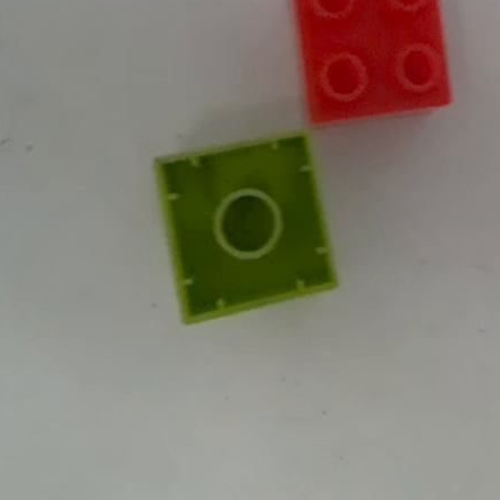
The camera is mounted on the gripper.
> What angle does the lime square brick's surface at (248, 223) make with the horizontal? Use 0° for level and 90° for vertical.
1°.
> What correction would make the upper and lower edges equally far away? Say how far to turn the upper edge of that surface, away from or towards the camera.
Turn it away from the camera by 2°.
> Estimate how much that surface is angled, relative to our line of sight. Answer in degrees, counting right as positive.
1
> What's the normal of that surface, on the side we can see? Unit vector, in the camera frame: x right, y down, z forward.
[0.03, 0.06, -1.00]
